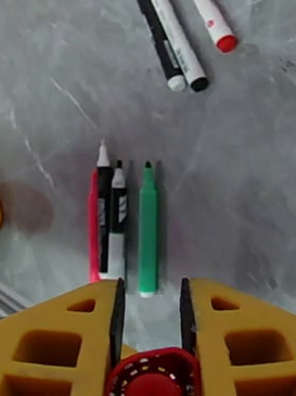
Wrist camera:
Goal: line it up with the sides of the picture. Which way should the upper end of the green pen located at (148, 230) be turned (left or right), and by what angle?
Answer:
0 degrees
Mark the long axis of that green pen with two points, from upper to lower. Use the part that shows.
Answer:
(148, 162) and (148, 296)
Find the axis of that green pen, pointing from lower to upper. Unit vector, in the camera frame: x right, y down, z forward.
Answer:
(0.00, -1.00, 0.02)
